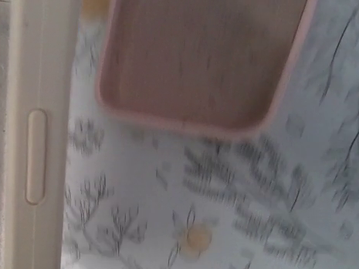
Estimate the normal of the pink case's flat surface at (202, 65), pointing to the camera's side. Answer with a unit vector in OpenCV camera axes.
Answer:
x=-0.03, y=-0.01, z=-1.00
